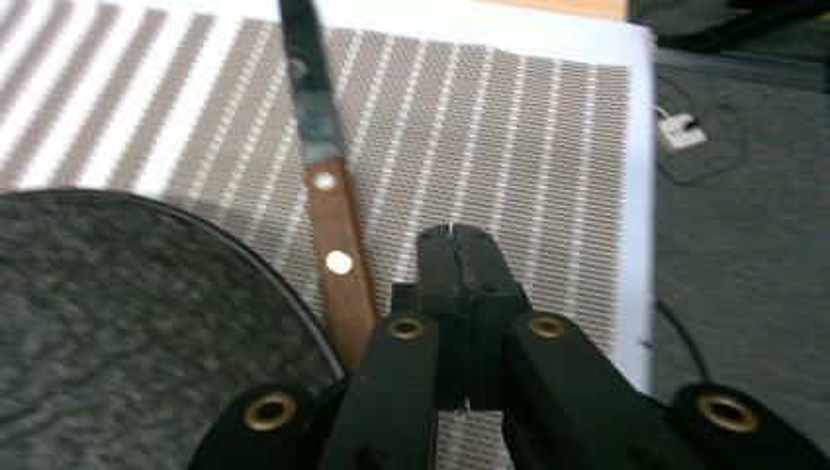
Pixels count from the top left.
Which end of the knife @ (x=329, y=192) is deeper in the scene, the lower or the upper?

upper

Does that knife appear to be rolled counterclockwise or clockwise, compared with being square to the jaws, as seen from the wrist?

CCW

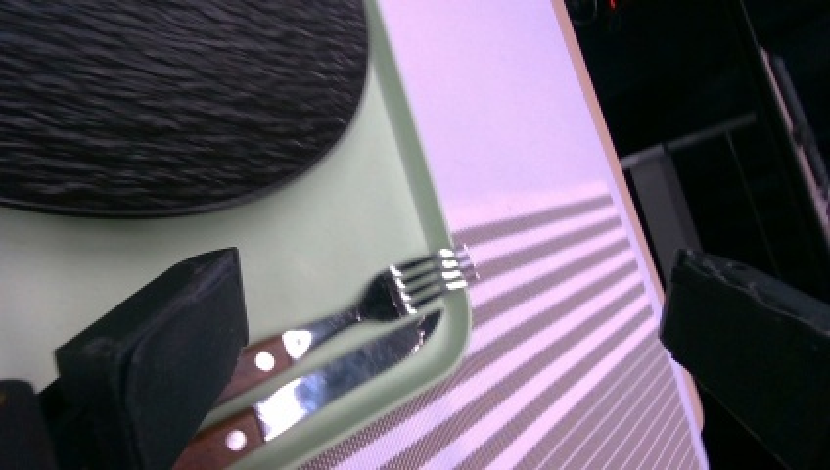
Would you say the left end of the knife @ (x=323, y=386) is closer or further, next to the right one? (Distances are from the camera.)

closer

